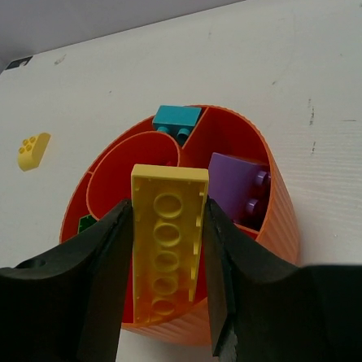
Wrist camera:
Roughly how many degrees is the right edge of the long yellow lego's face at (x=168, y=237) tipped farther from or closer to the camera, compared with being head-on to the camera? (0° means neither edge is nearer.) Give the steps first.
Normal (right, down, forward): (-0.01, 0.47, -0.88)
Result: 3° closer

